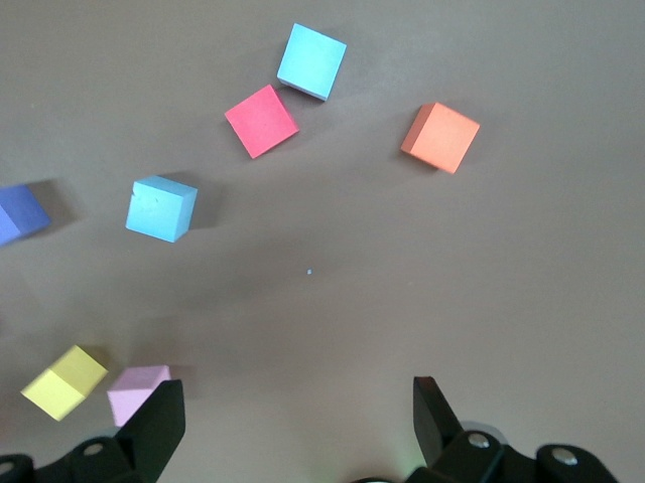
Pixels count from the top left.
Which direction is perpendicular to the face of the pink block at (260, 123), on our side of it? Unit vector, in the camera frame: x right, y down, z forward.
x=0.00, y=0.29, z=-0.96

